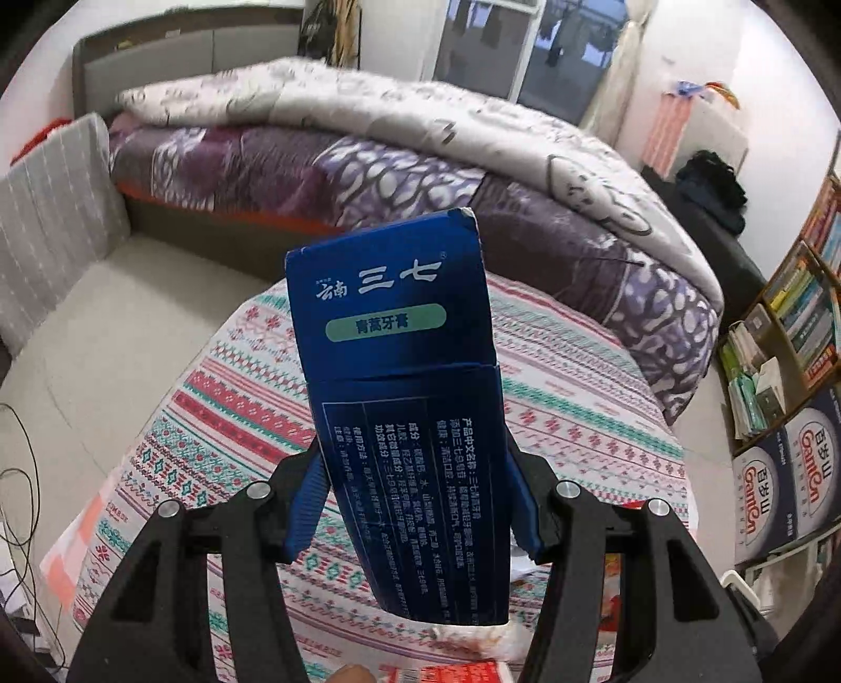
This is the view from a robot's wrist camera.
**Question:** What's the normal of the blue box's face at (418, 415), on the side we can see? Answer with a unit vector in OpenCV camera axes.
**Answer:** [-0.18, 0.13, -0.98]

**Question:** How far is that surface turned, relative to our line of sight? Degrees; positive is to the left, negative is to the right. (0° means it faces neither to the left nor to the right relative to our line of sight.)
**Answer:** 11

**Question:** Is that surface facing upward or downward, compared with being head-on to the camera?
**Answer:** down

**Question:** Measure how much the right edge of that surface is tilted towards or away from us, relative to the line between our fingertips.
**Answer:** 12° towards

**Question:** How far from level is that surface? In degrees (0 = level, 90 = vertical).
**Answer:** 50°

